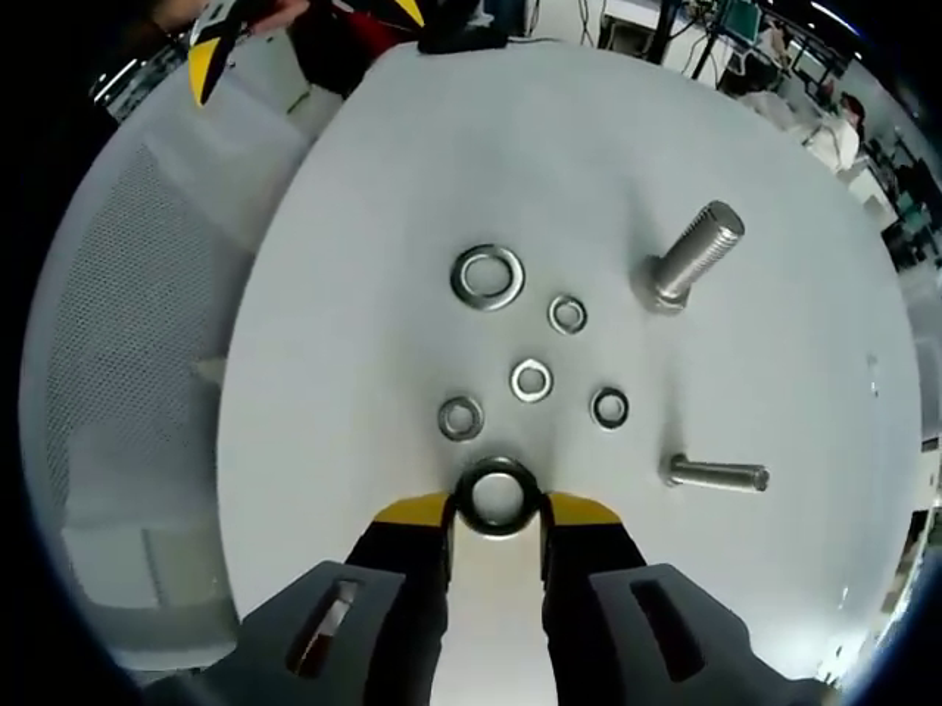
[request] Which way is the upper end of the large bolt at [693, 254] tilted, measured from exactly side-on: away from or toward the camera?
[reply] toward the camera
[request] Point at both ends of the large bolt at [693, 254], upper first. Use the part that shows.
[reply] [734, 211] and [650, 297]
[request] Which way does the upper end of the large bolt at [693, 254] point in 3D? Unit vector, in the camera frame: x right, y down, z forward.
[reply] x=-0.03, y=-0.28, z=-0.96
